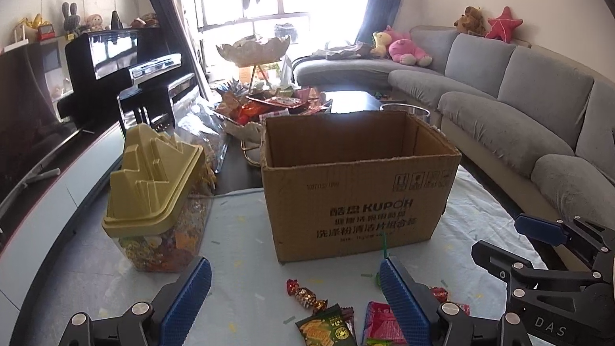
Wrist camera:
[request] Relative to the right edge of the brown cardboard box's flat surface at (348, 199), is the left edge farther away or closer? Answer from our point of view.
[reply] closer
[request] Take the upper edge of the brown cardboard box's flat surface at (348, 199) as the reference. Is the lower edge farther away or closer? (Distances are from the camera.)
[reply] farther away
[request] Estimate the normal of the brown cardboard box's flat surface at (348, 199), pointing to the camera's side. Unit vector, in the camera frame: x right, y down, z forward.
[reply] (0.12, 0.55, -0.82)
